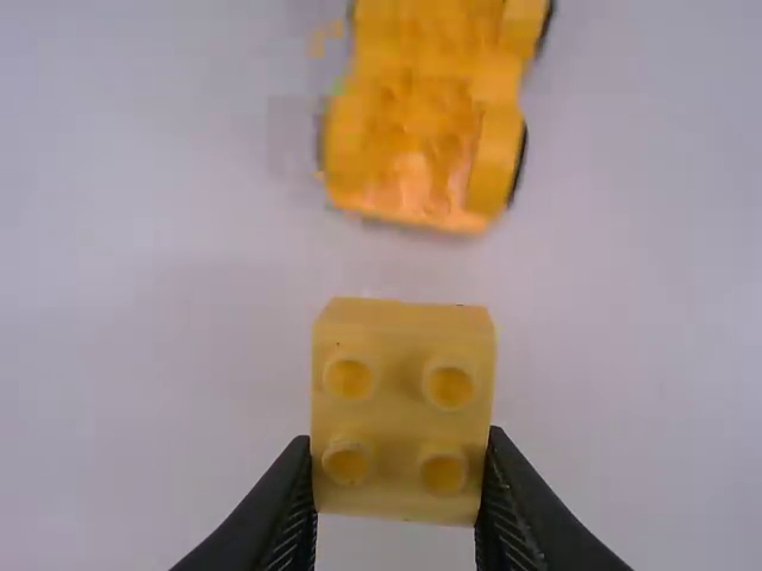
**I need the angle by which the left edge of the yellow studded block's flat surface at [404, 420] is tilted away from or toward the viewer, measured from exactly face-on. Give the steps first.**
Normal (right, down, forward): (-0.09, 0.14, -0.99)
Result: Away by 2°

